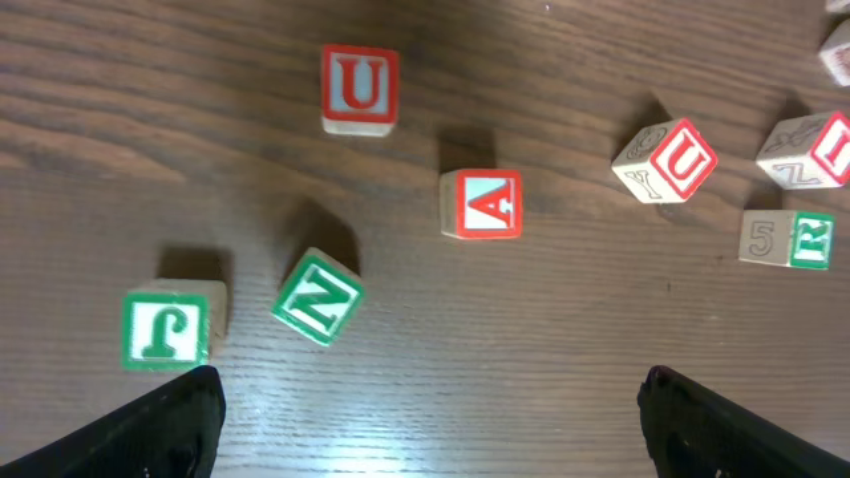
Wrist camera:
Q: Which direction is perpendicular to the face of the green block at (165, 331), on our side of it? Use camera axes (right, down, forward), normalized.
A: (0.22, 0.06, -0.97)
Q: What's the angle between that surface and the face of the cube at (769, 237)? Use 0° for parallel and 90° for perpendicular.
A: 89°
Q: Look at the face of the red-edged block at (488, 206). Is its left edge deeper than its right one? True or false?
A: False
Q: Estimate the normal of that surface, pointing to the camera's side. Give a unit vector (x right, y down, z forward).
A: (0.18, 0.10, -0.98)
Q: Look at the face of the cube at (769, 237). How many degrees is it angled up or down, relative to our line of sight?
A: 6° up
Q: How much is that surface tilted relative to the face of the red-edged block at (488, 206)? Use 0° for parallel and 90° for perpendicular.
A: 89°
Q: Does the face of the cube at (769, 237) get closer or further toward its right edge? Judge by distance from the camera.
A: Closer
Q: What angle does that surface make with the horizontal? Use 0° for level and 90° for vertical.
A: 90°
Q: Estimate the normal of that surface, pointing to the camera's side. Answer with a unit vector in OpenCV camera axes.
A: (-0.97, -0.08, -0.21)
